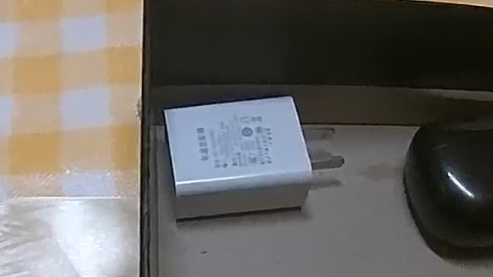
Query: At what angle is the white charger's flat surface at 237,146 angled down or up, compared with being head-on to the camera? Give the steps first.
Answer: Normal (right, down, forward): (0.09, -0.50, -0.86)
Result: up by 29°
